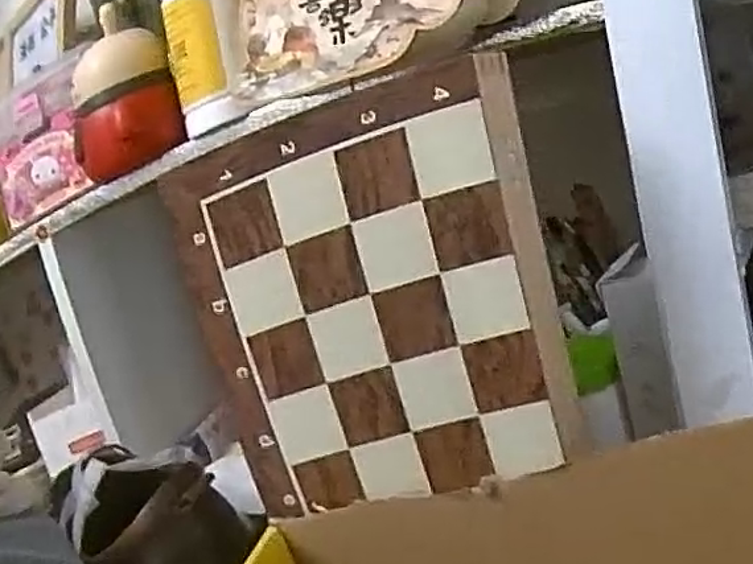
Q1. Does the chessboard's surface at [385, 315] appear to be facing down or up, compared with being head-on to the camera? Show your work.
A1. Normal (right, down, forward): [-0.36, 0.23, -0.90]
Result: down

